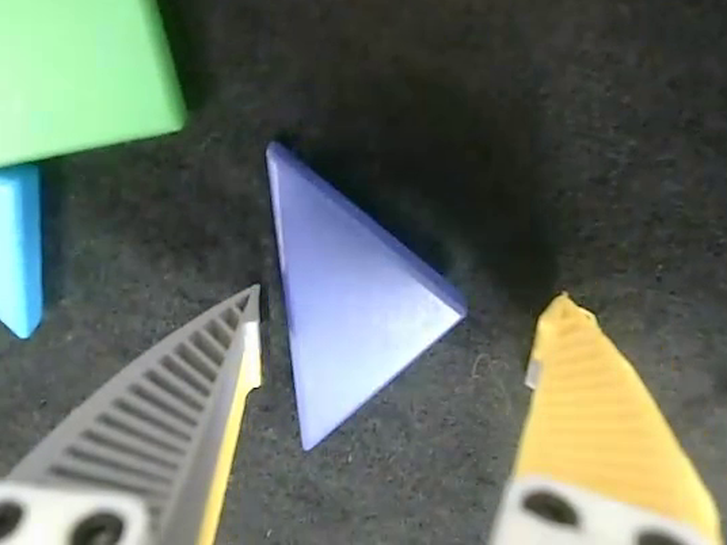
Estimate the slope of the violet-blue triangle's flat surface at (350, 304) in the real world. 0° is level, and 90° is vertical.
3 degrees
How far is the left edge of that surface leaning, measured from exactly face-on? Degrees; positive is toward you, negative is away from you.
4
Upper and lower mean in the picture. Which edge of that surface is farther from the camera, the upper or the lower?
lower
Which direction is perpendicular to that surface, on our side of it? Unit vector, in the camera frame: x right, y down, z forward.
x=0.08, y=0.47, z=-0.88
